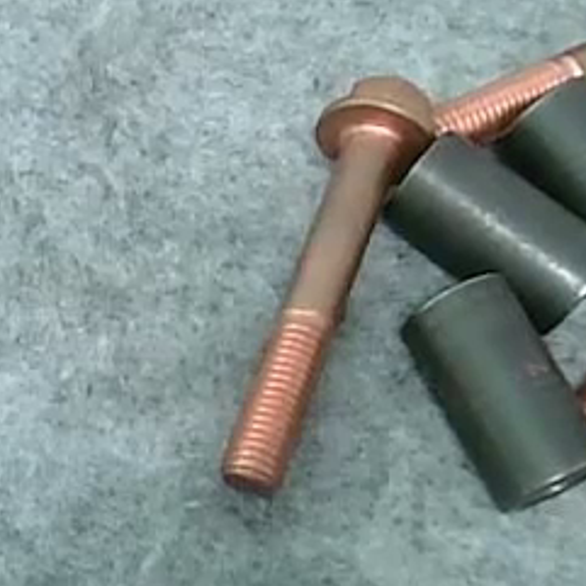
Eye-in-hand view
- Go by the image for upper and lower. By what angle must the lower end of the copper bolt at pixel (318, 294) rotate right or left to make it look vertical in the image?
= Turn it right by 20 degrees
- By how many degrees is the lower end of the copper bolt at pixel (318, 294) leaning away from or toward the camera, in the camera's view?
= Toward by 33 degrees
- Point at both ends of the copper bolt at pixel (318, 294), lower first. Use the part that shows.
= (247, 492) and (396, 78)
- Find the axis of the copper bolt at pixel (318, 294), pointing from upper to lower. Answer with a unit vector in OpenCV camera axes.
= x=-0.28, y=0.81, z=-0.52
